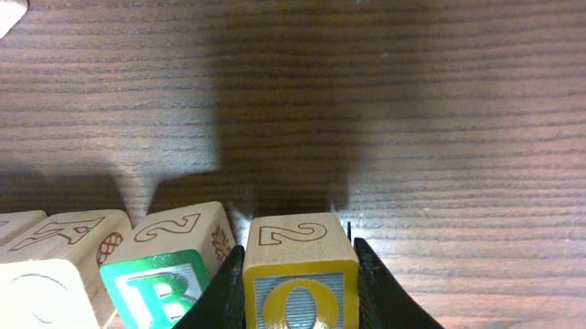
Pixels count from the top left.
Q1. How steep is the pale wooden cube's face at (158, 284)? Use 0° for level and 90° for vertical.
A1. 6°

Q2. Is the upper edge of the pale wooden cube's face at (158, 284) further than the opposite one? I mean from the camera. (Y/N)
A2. N

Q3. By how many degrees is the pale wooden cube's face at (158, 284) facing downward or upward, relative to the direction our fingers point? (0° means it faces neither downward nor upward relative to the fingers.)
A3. up by 11°

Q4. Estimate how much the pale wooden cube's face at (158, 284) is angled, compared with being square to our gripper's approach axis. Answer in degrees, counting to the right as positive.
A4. 4

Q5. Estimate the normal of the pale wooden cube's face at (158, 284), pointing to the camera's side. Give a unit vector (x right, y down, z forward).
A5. x=0.06, y=0.24, z=-0.97

